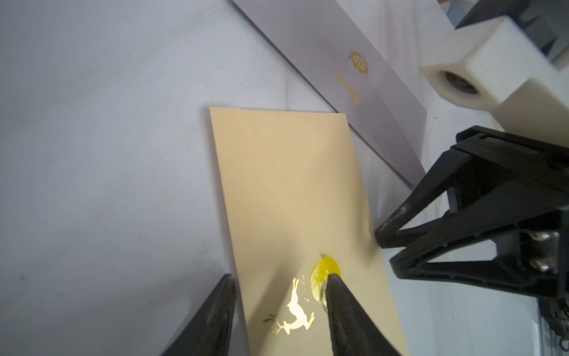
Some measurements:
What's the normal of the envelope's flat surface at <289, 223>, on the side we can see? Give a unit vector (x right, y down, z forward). [0.48, -0.21, -0.85]
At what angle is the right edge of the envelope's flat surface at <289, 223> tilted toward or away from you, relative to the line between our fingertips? Away by 28°
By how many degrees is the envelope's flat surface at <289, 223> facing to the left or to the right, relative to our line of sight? Right by 30°
